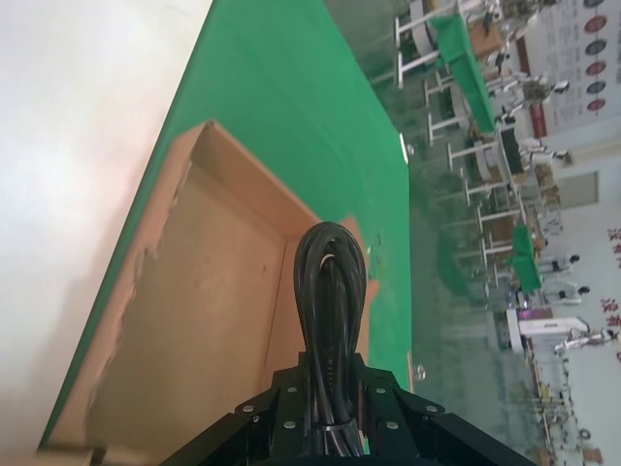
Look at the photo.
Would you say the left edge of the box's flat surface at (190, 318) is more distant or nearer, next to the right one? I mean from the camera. Nearer.
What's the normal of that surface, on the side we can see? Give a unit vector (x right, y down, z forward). x=0.84, y=-0.20, z=-0.51
